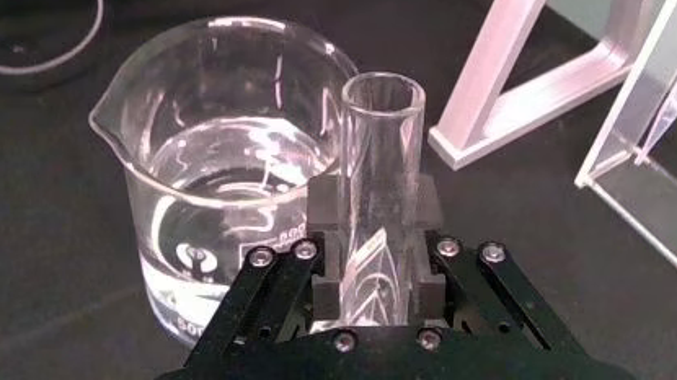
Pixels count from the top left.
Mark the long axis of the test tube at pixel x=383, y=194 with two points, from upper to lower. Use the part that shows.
x=387, y=72 and x=377, y=328
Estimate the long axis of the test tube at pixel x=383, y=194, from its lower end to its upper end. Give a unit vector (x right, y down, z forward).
[0.02, -0.88, -0.48]
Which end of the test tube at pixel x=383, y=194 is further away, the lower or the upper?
The lower end
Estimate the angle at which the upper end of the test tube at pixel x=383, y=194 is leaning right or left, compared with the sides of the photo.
Right by 2°
